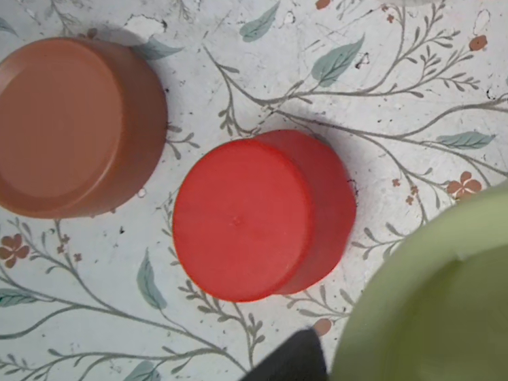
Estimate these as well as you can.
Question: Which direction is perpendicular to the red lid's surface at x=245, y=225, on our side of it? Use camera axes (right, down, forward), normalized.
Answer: (-0.58, 0.06, -0.81)

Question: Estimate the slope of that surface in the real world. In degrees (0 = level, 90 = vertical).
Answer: 1 degree

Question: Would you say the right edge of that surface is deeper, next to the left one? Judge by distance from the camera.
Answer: No

